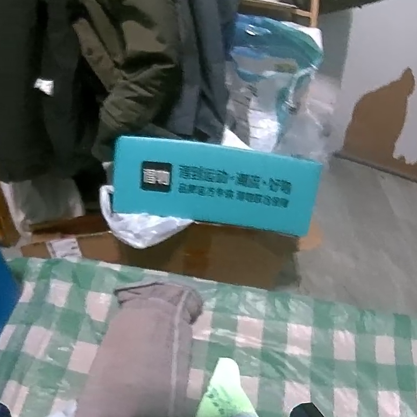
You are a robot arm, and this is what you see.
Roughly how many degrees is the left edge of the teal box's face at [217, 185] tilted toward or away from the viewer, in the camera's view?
Toward by 1 deg

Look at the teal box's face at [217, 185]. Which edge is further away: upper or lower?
Lower

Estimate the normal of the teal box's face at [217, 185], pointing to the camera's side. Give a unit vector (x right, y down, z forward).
[0.00, 0.30, -0.95]

